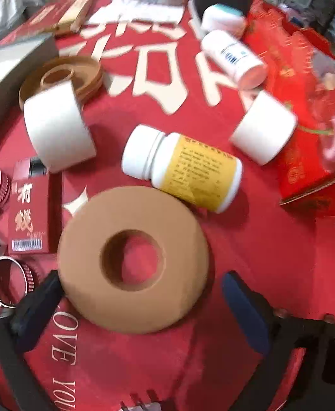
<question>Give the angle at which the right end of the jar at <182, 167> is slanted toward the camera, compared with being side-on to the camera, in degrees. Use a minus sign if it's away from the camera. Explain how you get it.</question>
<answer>Ends: right <237, 192>; left <125, 146>
Axis, left to right (right, down, forward): (0.92, 0.39, -0.05)
Result: 3</answer>
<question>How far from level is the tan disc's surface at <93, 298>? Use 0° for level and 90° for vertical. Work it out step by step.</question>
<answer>Normal (right, down, forward): (0.14, -0.32, -0.94)
Up: (0.17, -0.29, -0.94)
Result: 3°.</answer>
